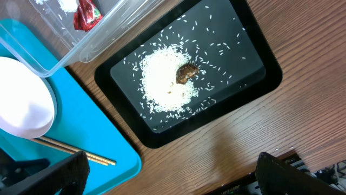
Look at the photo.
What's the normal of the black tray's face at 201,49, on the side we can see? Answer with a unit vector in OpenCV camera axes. x=-0.14, y=0.34, z=-0.93
